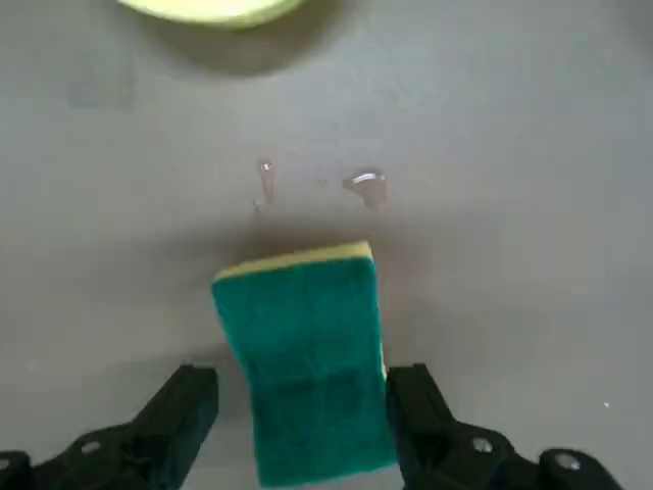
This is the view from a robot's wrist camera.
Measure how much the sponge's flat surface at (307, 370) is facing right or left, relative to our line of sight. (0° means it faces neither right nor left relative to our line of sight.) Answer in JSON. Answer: {"direction": "left", "degrees": 3}
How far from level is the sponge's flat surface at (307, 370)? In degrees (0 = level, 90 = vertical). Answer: 1°
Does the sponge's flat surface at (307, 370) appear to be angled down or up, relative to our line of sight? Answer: Down
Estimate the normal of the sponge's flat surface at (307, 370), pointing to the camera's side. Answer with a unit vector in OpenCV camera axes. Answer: (0.00, 0.19, -0.98)
